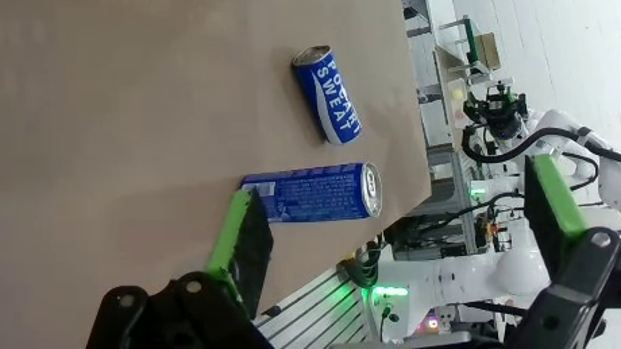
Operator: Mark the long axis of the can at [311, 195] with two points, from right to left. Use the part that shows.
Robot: [381, 192] and [241, 195]
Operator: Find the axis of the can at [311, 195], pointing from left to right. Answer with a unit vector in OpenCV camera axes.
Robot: x=0.91, y=-0.04, z=-0.42
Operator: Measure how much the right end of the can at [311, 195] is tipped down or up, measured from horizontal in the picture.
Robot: 1 deg up
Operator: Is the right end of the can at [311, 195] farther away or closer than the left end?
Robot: closer
